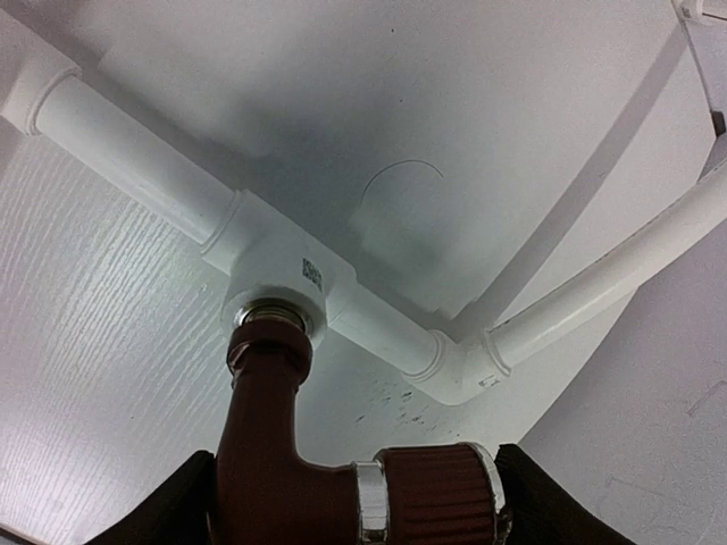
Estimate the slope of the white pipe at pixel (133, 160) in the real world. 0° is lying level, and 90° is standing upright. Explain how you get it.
Ends: right (220, 221); left (47, 96)
Axis, left to right (right, down, forward): (0.72, 0.53, 0.45)
Up: (0.34, 0.35, -0.87)
Result: 2 deg.
